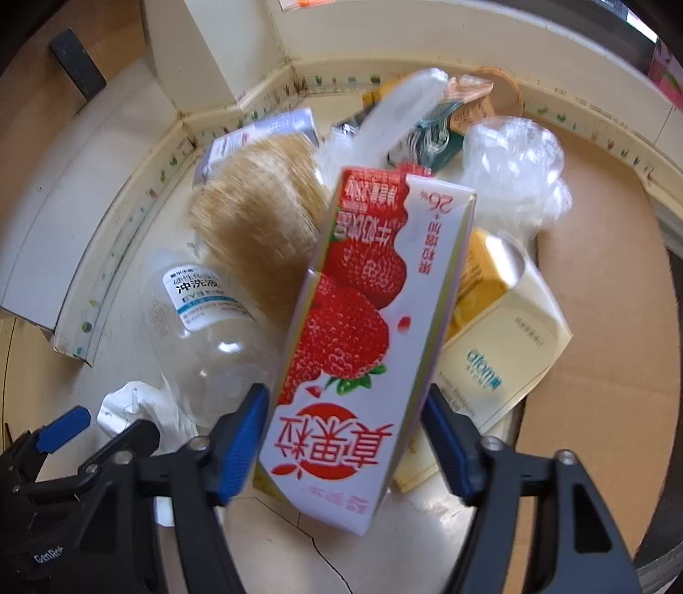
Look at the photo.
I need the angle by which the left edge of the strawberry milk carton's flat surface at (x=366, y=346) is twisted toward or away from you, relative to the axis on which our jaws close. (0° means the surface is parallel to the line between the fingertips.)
15 deg away from me.
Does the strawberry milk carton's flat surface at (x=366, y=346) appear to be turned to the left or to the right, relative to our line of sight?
To the left.
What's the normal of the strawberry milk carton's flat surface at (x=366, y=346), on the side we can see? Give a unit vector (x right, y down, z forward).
[-0.27, -0.16, -0.95]
